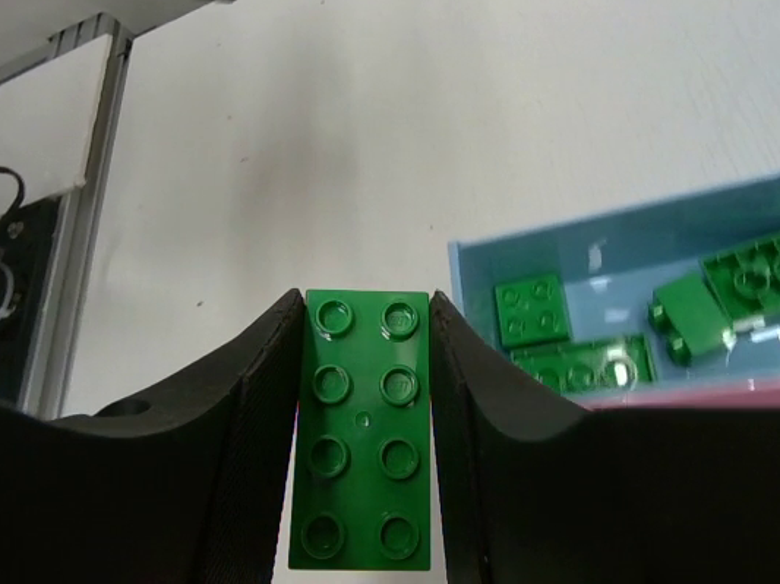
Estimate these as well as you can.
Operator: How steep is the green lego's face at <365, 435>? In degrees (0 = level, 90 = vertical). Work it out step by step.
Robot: Normal (right, down, forward): (0.02, -0.25, -0.97)
Up: (-0.40, -0.31, -0.86)
Result: 26°.
